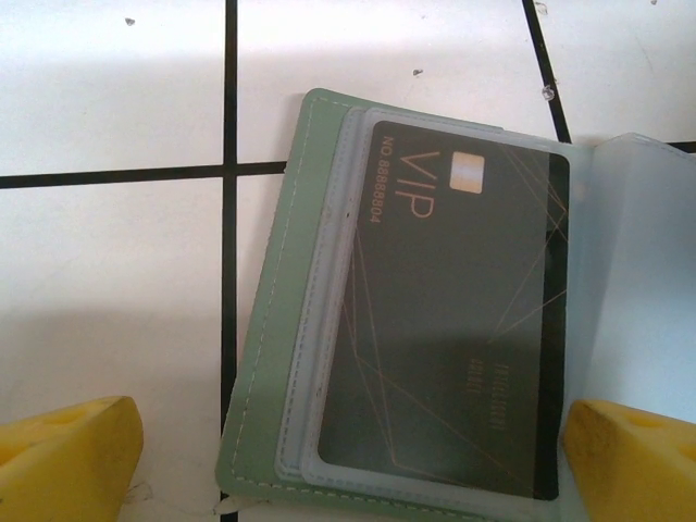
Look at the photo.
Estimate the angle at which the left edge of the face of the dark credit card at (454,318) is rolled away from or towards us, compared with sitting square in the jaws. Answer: 4 degrees towards
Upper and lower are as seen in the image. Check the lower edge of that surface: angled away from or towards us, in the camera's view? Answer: towards
